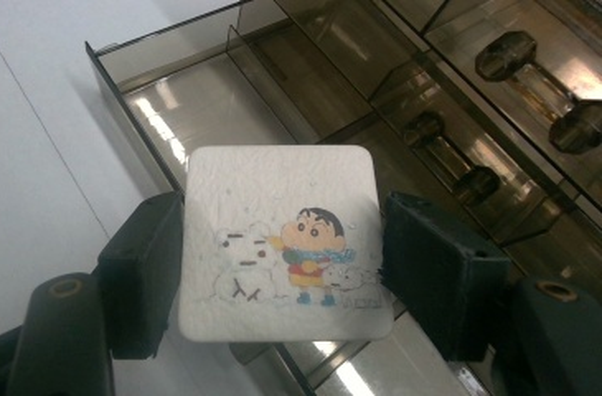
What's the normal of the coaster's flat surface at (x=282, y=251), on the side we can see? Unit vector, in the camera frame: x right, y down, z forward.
x=0.12, y=-0.35, z=-0.93

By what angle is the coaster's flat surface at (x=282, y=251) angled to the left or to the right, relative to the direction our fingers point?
Left by 1°

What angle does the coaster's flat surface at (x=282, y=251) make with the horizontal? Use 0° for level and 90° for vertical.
10°

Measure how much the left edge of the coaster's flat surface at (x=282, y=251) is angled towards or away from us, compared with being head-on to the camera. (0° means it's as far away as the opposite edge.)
Towards by 4°

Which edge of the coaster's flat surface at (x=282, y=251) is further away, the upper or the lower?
Upper

